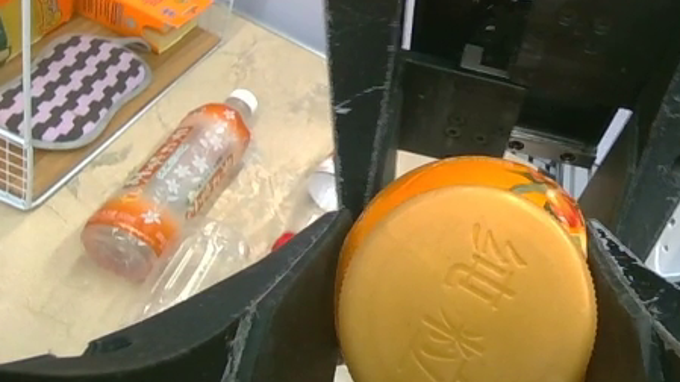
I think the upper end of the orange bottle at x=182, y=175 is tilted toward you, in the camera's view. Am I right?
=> No.
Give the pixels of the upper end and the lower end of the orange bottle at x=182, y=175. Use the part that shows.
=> x=252, y=94 and x=103, y=266
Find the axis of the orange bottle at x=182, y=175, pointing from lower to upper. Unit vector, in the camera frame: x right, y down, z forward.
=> x=0.33, y=-0.66, z=0.67
